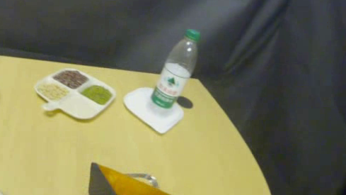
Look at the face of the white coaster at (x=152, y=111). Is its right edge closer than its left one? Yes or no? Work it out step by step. Normal (right, down, forward): (0.40, -0.73, -0.55)
Result: no
